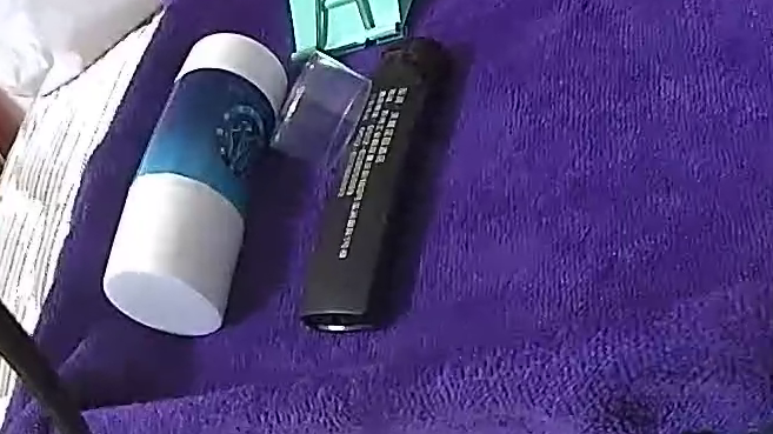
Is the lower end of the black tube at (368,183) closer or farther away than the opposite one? Closer.
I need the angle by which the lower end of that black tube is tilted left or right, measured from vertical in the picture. 16° left.
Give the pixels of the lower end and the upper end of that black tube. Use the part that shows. (333,334) and (417,36)
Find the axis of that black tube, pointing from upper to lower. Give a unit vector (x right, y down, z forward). [-0.21, 0.85, -0.49]
